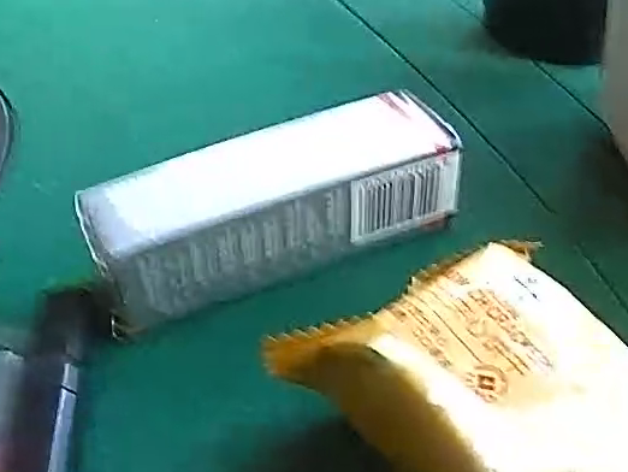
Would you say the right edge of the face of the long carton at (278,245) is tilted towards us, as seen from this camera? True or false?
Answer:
False.
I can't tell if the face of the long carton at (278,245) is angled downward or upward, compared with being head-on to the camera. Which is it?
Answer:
Down.
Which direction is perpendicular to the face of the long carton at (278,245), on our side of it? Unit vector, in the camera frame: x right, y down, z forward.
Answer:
x=0.45, y=0.55, z=-0.70
